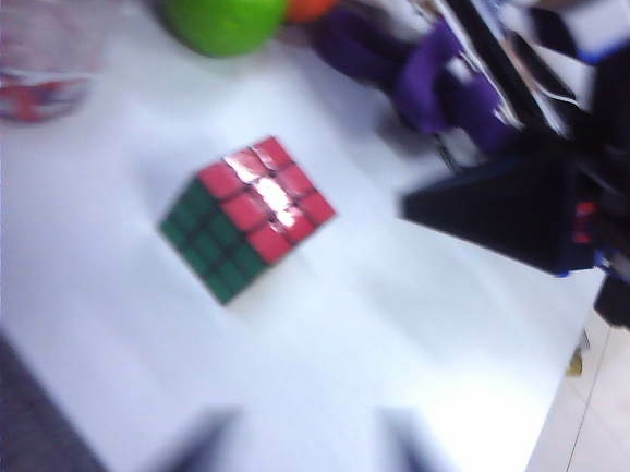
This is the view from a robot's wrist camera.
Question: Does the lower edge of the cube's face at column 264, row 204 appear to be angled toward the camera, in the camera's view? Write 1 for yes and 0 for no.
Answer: 1

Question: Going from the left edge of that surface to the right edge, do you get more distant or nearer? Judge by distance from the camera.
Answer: More distant.

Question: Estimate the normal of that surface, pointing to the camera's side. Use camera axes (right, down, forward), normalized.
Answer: x=0.50, y=-0.42, z=-0.75

